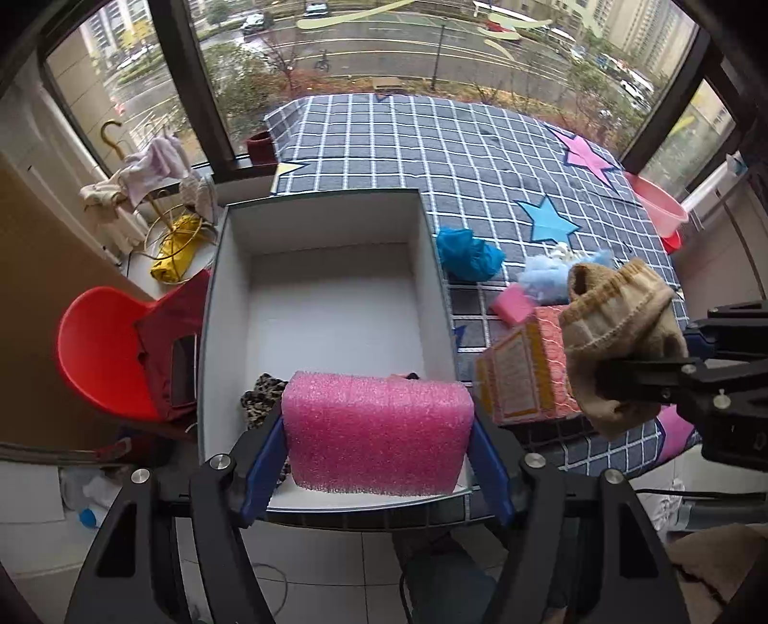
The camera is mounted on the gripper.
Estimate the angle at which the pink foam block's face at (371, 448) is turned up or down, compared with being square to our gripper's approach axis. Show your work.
Normal (right, down, forward): (-0.02, 0.16, -0.99)
Fingers: (-0.03, -0.21, 0.98)
Result: Up by 3°.
